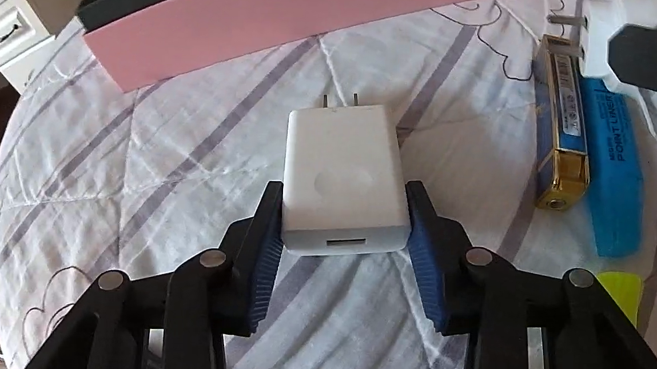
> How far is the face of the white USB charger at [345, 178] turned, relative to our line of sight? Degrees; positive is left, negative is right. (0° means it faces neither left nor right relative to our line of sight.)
3
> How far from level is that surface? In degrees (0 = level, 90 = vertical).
4 deg.
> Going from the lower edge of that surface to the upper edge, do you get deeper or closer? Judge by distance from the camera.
Deeper.
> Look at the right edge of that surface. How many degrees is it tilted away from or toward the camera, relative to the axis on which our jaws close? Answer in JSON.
{"direction": "toward", "degrees": 4}
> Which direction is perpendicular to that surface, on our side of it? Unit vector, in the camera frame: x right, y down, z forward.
(-0.09, -0.47, -0.88)
